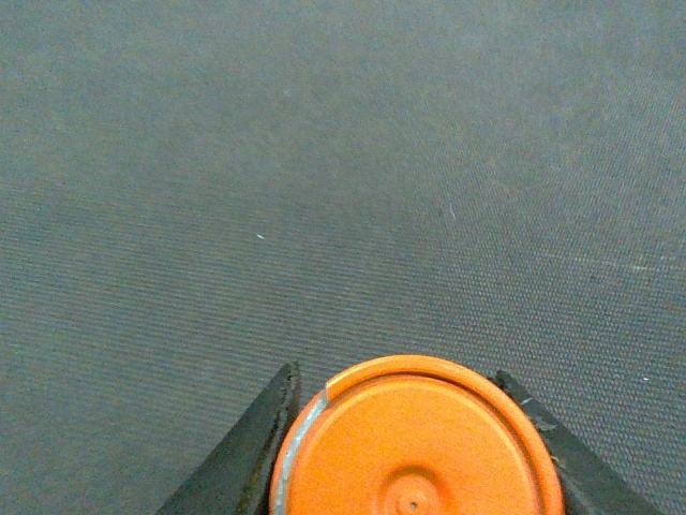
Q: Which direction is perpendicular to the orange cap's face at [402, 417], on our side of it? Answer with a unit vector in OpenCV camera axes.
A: x=-0.09, y=-0.55, z=-0.83
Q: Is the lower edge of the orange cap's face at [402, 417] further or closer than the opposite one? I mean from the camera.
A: Closer
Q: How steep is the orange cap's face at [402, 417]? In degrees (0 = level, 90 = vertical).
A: 4 degrees
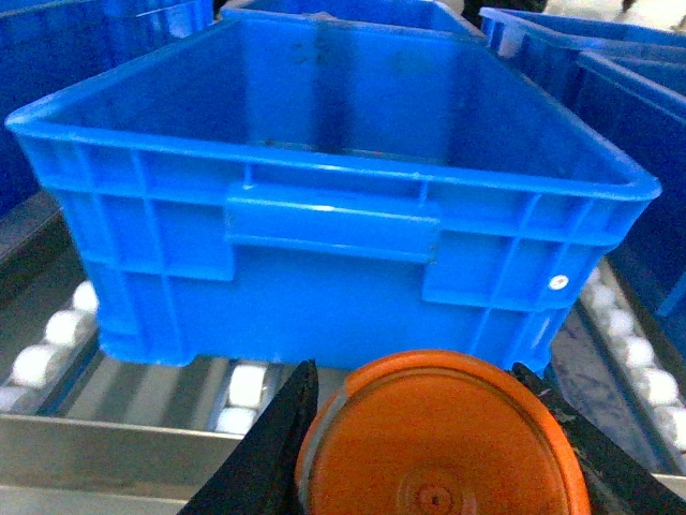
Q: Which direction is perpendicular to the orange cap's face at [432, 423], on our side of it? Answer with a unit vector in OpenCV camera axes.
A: x=-0.01, y=-0.41, z=-0.91
